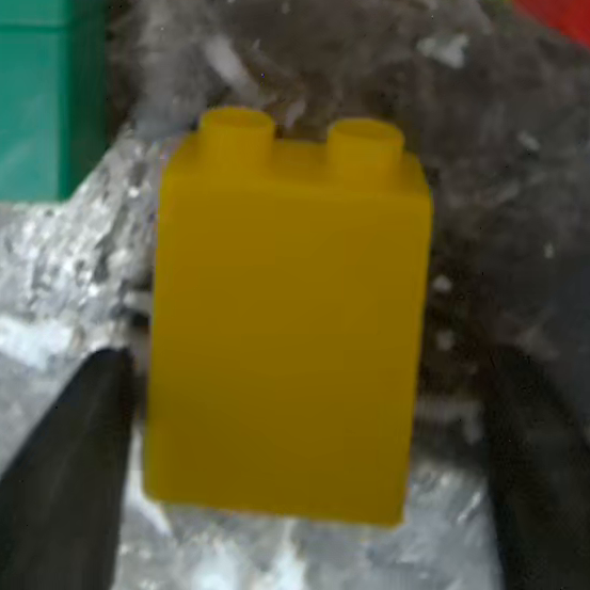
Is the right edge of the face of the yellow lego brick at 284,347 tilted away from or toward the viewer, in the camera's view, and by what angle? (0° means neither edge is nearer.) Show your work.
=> Normal (right, down, forward): x=-0.08, y=0.41, z=-0.91
Result: toward the viewer by 6 degrees
